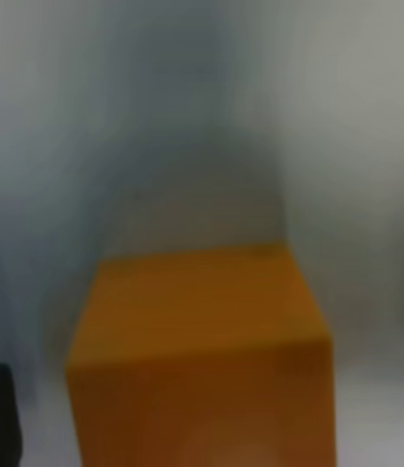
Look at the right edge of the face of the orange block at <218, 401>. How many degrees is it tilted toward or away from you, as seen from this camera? 4° away from me
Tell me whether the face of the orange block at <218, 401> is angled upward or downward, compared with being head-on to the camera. Downward
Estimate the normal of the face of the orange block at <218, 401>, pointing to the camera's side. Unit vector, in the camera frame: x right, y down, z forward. [0.03, 0.27, -0.96]
